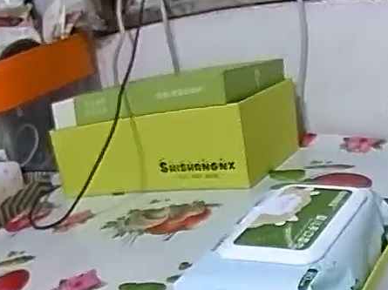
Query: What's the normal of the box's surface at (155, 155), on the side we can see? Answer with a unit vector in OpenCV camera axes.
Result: (-0.49, 0.32, -0.81)
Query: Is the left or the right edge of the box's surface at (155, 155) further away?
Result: Left.
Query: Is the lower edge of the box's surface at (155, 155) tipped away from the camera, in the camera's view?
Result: Yes.
